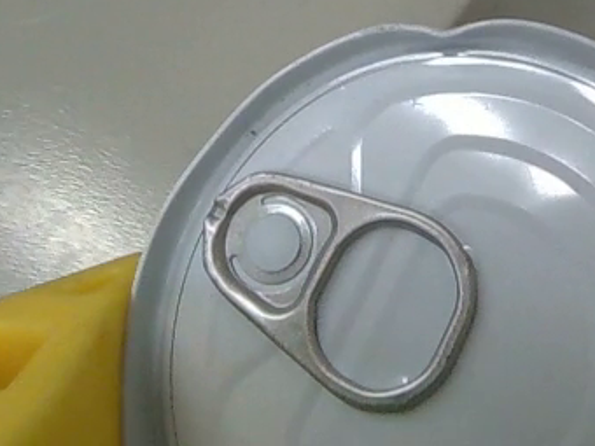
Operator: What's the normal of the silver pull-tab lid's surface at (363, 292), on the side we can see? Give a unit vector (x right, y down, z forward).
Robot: [-0.27, -0.09, -0.96]
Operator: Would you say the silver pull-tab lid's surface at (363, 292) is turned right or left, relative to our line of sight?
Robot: Left.
